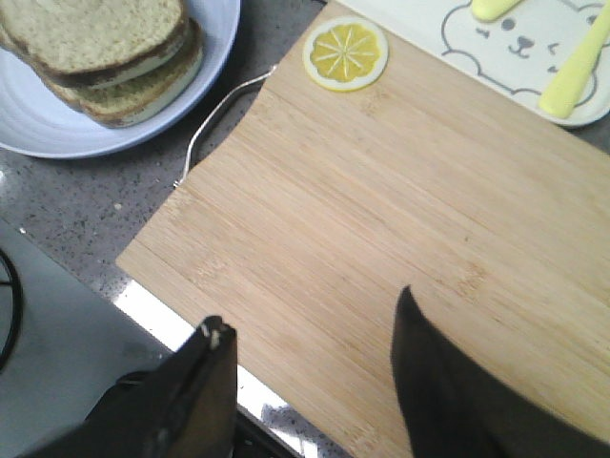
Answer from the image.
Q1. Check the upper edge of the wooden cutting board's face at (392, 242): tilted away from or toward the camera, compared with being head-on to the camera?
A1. Away.

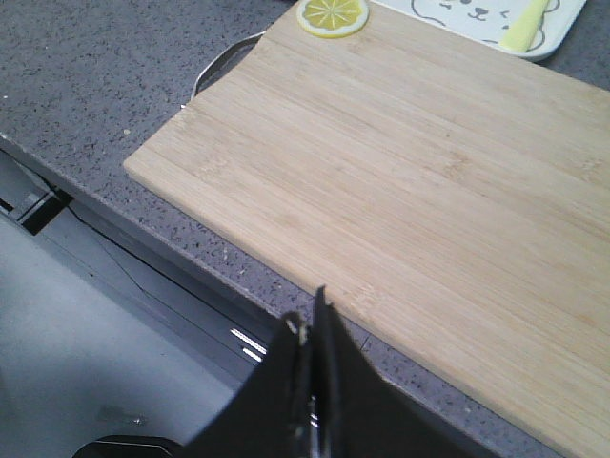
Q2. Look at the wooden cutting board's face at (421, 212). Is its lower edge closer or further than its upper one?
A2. Closer.

